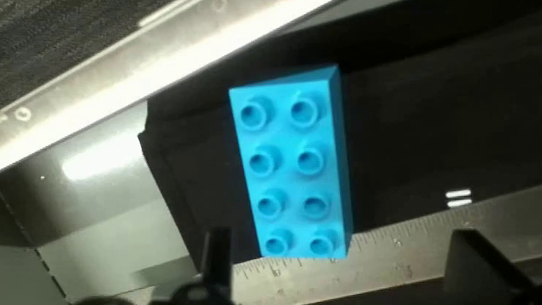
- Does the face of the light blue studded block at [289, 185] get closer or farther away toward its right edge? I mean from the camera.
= closer
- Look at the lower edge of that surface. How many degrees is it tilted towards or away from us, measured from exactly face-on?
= 20 deg away
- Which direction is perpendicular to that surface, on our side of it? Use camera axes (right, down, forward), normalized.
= [-0.21, 0.28, -0.94]
